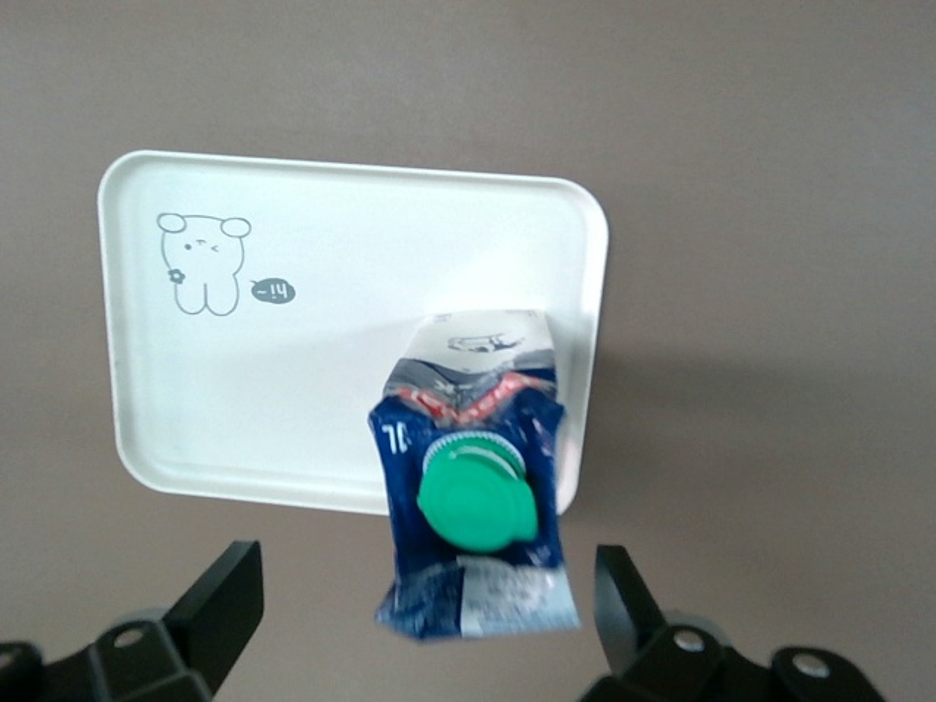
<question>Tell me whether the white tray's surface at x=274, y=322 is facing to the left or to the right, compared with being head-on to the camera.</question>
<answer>Left.</answer>
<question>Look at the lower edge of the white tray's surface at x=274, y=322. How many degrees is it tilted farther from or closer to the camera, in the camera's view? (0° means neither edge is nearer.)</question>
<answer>11° farther.</answer>
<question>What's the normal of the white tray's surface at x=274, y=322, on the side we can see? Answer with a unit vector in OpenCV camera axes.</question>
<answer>(-0.10, 0.21, -0.97)</answer>
